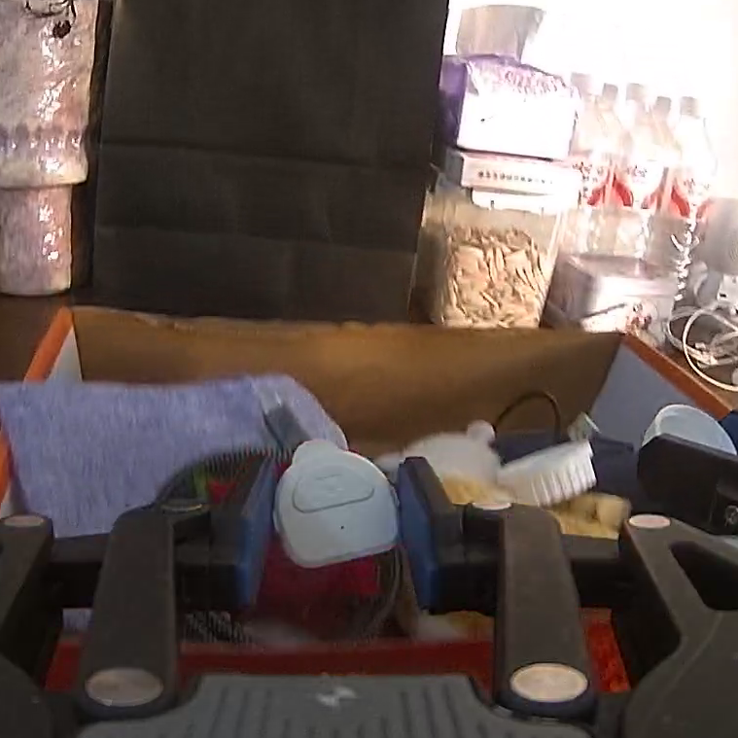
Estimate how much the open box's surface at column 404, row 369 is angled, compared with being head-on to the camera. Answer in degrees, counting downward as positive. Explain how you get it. Normal (right, down, forward): x=0.22, y=0.43, z=-0.87
Result: 27
